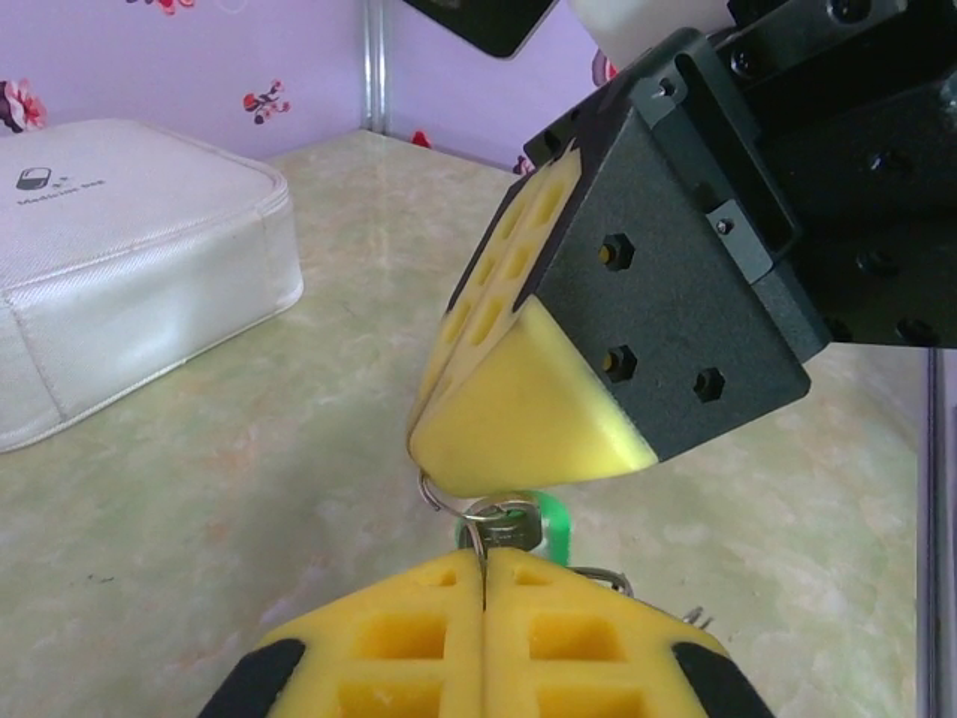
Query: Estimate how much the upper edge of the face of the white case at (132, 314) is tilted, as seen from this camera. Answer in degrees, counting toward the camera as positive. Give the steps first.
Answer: Normal (right, down, forward): (0.82, 0.40, -0.40)
Result: 24
